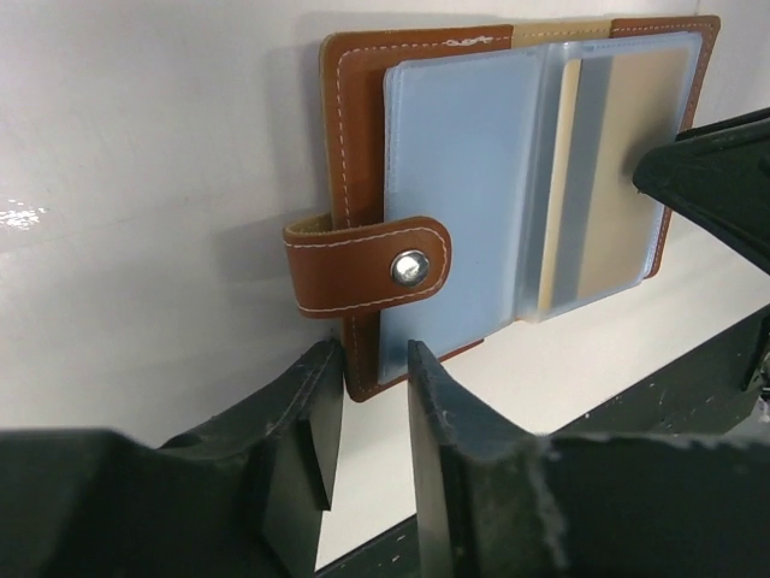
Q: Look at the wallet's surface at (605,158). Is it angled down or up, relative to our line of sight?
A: Down
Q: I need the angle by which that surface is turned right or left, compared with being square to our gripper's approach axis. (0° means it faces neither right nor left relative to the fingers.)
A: Right by 32°
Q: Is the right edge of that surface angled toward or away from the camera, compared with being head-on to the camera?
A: Away
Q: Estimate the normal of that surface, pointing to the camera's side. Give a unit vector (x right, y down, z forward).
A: (0.47, 0.41, -0.78)
